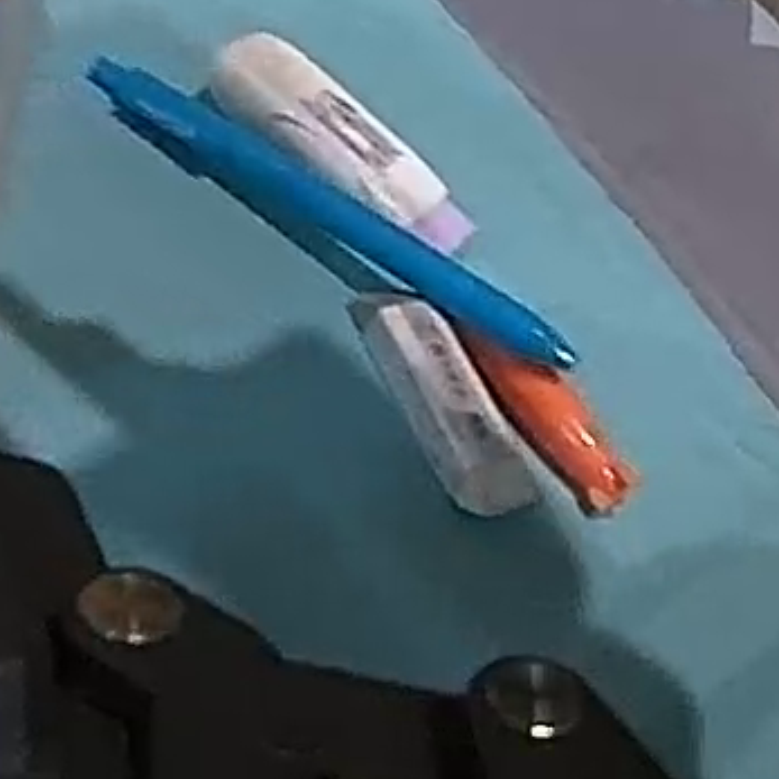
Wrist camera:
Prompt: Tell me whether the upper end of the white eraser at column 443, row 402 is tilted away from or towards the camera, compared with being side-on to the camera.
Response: Away.

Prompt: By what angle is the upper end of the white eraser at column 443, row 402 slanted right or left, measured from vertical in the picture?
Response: 34° left.

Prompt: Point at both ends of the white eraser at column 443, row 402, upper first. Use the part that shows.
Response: column 363, row 286 and column 519, row 518

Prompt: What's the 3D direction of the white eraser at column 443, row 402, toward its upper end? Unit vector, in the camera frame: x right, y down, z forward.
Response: (-0.54, -0.77, 0.34)

